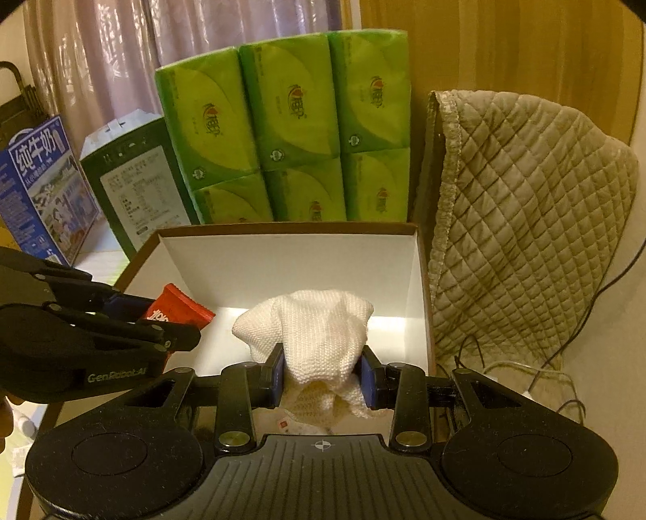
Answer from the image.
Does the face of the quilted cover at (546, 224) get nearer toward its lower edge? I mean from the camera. No.
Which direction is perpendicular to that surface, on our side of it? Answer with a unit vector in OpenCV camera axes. (-0.06, 0.56, -0.82)
